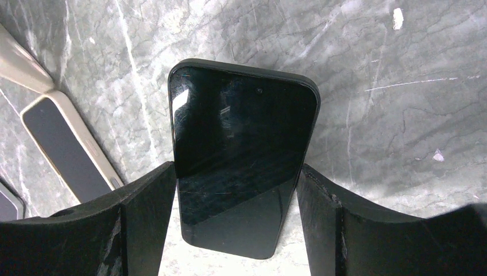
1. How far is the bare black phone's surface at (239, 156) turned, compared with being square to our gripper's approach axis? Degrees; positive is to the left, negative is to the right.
7
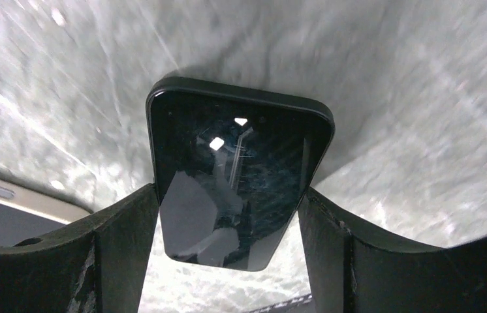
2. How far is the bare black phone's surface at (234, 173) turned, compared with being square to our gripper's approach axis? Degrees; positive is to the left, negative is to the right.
3
